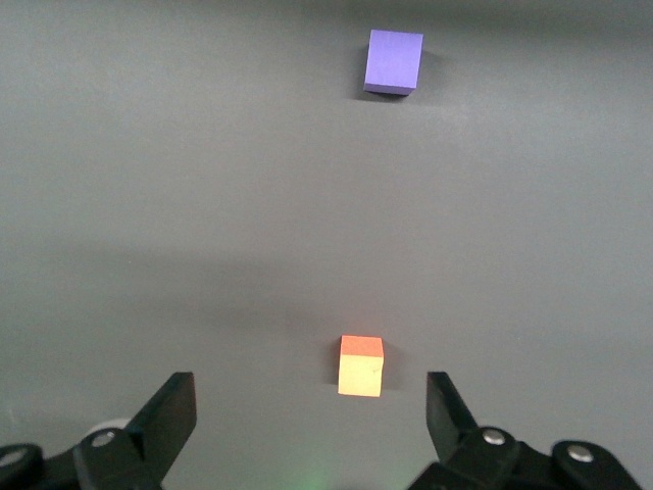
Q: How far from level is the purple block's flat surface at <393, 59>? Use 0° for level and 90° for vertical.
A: 9 degrees
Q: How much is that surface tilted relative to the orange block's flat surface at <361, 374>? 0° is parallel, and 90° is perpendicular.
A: 9 degrees
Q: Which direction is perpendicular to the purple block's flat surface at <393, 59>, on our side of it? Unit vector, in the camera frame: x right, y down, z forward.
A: x=-0.22, y=0.25, z=-0.94
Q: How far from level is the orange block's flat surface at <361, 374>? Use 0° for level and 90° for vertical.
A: 1 degree
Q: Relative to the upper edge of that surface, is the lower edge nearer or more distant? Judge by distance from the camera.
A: more distant
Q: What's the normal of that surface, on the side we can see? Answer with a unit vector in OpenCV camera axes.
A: x=-0.08, y=0.19, z=-0.98
